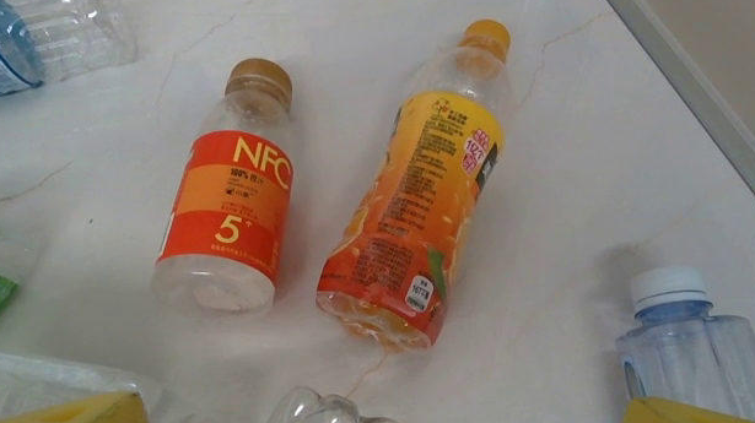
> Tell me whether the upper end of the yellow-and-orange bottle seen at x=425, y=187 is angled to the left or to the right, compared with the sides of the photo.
Right
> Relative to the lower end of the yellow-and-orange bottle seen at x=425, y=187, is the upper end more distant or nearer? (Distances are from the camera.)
More distant
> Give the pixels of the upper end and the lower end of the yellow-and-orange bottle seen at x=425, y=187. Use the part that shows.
x=494, y=21 and x=362, y=337
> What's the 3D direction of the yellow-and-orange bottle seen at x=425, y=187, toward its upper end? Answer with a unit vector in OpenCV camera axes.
[0.37, -0.81, 0.46]
